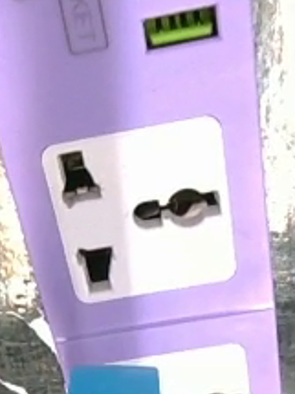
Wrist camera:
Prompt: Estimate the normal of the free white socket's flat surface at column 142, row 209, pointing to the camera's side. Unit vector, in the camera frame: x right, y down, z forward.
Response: x=0.05, y=0.40, z=-0.91

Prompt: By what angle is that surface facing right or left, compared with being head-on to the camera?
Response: Right by 3 degrees

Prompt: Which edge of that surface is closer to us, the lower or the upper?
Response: Upper

